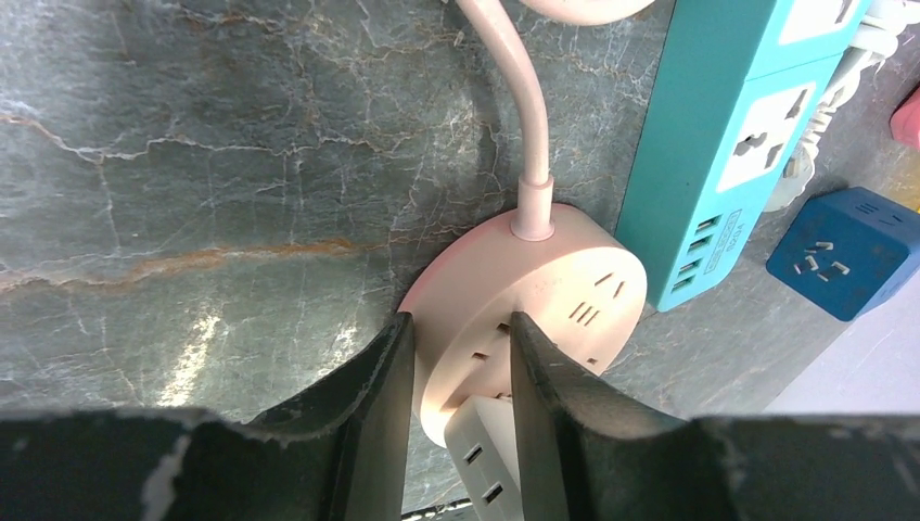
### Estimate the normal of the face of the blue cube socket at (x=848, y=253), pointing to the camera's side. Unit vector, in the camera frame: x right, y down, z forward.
[-0.88, 0.16, -0.45]

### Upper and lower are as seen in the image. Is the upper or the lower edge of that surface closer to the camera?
Upper

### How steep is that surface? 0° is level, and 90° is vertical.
88 deg

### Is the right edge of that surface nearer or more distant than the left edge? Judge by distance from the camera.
Nearer

